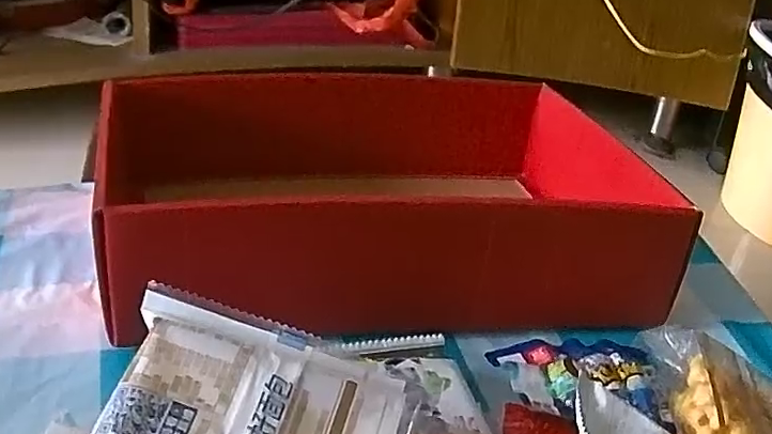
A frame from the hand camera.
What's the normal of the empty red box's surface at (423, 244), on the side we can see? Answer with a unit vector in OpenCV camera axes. (0.25, 0.47, -0.85)
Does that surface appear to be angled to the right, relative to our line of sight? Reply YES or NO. YES
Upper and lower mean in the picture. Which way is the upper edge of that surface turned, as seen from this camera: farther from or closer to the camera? closer
